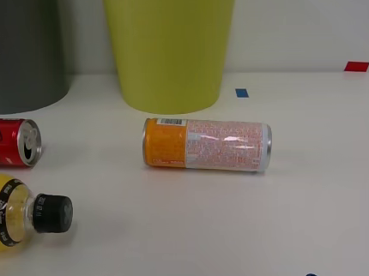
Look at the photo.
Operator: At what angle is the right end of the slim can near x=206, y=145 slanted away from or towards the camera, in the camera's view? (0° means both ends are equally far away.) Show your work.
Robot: Ends: right x=271, y=148; left x=143, y=141
Axis, left to right (right, down, forward): (1.00, 0.05, -0.08)
Result: towards by 1°
